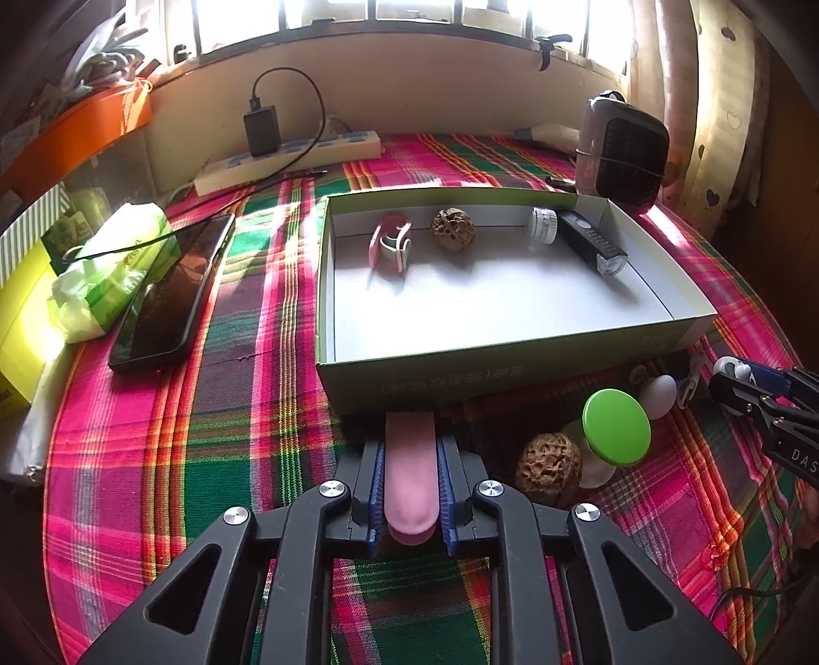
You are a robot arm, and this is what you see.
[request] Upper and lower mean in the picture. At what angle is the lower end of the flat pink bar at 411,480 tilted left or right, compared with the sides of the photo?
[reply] right by 1 degree
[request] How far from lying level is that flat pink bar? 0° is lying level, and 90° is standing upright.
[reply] 7 degrees
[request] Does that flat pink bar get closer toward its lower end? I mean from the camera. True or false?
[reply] true
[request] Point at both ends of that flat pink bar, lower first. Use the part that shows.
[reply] 412,547 and 409,412
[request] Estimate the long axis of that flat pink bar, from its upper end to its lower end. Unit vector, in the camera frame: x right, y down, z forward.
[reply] x=0.02, y=0.66, z=-0.75
